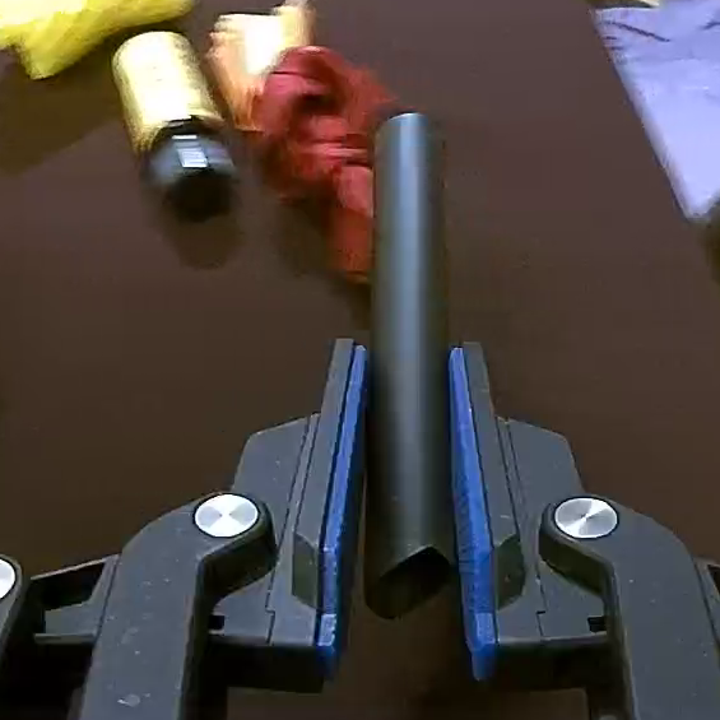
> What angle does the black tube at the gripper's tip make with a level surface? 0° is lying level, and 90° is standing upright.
2 deg
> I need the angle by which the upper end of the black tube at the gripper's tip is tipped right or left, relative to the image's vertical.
1 deg left
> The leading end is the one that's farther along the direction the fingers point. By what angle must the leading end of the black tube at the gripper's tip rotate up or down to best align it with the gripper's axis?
Turn it 31 deg down
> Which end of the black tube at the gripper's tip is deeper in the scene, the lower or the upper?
The upper end
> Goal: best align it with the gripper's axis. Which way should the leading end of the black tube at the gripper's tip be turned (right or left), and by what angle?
Turn it 1 deg right
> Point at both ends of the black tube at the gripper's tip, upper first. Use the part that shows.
<405, 112> and <415, 617>
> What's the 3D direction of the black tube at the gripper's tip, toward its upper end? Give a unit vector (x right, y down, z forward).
(0.02, -0.86, 0.52)
